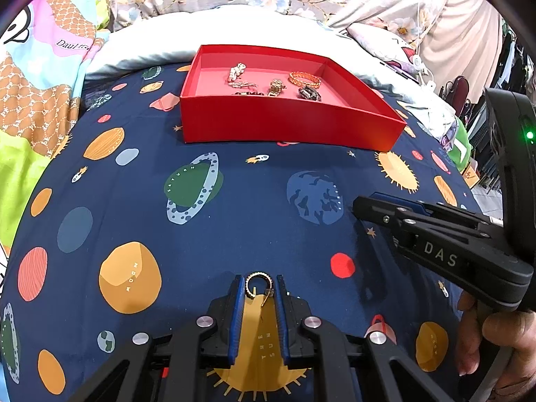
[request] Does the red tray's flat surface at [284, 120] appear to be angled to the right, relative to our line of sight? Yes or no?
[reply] Yes.
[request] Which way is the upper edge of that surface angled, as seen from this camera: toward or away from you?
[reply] Toward me.
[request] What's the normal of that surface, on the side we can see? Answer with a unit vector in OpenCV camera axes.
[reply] (0.17, 0.82, -0.55)
